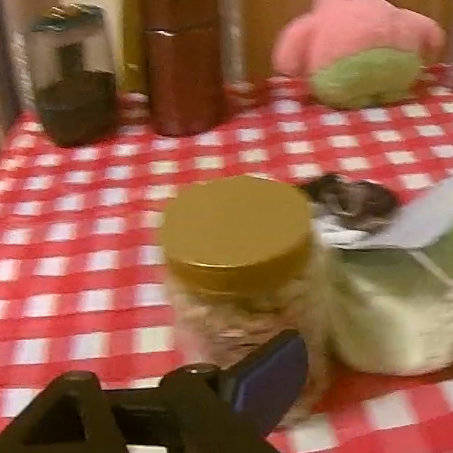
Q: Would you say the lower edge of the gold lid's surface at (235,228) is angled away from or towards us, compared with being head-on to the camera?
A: Towards us.
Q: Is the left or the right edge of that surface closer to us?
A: The right edge.
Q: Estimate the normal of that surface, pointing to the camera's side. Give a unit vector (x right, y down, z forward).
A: (-0.16, -0.79, -0.59)
